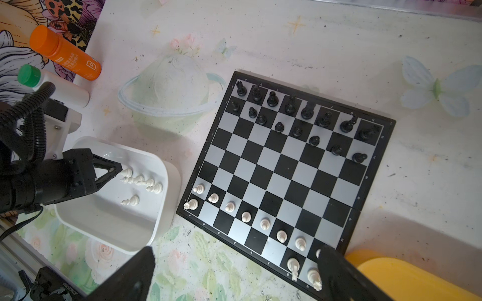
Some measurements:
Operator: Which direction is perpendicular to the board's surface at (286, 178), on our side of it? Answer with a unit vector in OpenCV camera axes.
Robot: x=-0.20, y=-0.17, z=-0.96
